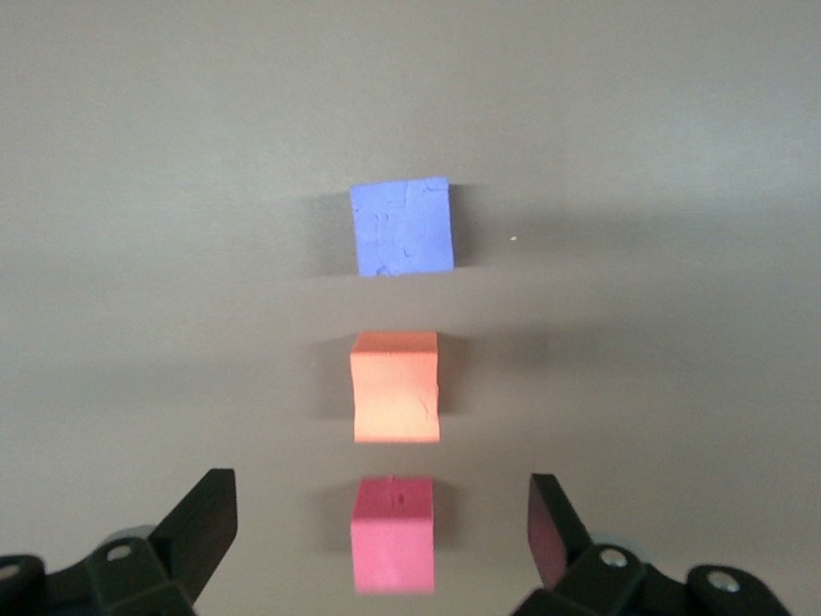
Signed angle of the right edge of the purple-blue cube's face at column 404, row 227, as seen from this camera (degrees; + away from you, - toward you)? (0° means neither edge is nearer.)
-1

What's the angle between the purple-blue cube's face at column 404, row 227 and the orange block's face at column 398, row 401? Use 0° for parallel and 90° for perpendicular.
5°

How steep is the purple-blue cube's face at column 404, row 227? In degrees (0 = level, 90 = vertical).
2°

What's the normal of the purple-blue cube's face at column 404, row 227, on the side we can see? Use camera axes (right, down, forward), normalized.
x=0.00, y=0.23, z=-0.97

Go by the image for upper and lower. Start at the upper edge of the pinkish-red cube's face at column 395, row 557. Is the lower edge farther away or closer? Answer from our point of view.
farther away

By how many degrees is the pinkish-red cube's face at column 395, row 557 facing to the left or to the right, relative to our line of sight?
5° left

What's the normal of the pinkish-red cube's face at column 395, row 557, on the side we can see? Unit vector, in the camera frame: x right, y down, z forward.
x=-0.05, y=0.19, z=-0.98

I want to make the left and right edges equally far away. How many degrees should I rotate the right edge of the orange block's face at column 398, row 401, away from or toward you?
turn it 4° away from me

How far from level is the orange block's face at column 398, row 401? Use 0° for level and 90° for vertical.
3°

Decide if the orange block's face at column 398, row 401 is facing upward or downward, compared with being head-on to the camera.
down

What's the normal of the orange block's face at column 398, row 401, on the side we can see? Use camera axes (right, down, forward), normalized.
x=-0.04, y=0.15, z=-0.99

